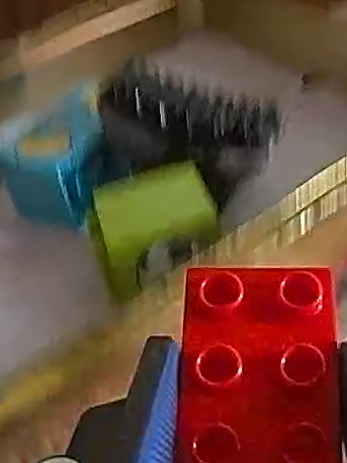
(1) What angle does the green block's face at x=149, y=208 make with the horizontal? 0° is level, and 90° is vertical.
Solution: 2°
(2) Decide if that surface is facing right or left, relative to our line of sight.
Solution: left
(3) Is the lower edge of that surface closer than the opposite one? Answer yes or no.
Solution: yes
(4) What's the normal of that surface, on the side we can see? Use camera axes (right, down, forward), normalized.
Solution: [-0.17, -0.71, -0.68]
